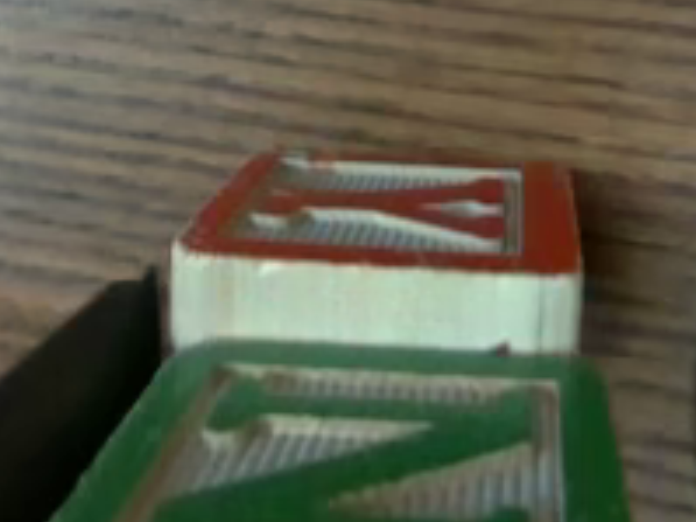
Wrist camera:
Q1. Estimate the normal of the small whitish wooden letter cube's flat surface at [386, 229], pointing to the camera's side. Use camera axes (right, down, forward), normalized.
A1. [0.04, -0.93, -0.36]

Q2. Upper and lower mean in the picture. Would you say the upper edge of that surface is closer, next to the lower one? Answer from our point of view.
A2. No

